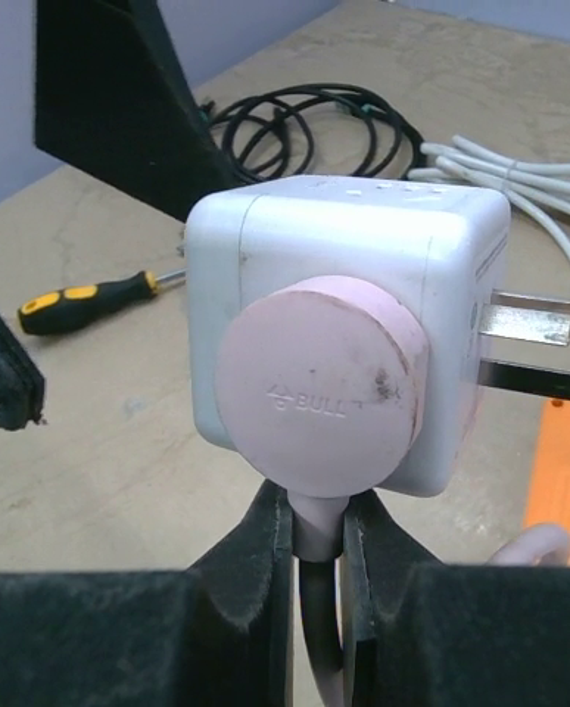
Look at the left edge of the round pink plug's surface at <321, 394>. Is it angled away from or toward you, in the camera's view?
away

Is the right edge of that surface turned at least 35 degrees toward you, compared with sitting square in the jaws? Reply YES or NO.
NO

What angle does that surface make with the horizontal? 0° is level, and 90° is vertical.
56 degrees

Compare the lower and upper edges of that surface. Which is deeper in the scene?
the lower edge

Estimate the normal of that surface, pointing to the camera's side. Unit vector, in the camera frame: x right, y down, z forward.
(-0.34, 0.27, -0.90)

